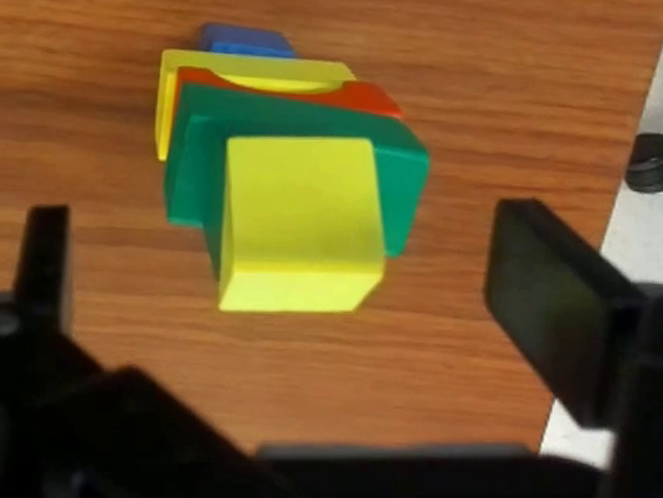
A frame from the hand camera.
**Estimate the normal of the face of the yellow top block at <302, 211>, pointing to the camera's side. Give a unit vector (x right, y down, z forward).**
(0.22, -0.38, -0.90)

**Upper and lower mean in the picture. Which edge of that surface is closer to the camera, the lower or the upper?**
the lower edge

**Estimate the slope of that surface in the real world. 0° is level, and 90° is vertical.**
48°

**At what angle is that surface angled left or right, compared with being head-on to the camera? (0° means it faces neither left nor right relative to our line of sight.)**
right by 12°

